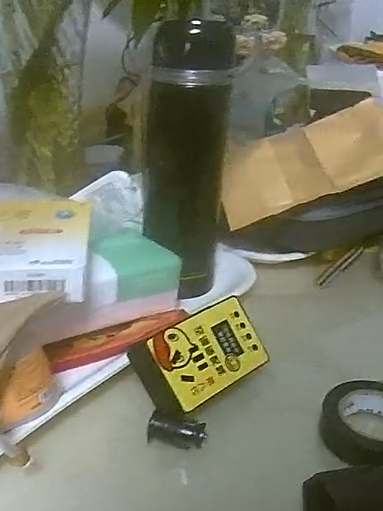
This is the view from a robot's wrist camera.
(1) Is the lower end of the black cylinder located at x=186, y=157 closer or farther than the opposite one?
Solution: Farther
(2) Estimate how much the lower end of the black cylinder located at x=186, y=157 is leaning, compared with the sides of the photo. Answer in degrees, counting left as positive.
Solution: 0
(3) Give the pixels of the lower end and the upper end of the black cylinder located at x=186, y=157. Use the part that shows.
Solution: x=188, y=298 and x=188, y=19
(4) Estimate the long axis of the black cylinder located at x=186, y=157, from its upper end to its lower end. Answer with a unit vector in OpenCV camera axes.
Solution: x=0.02, y=0.91, z=0.41
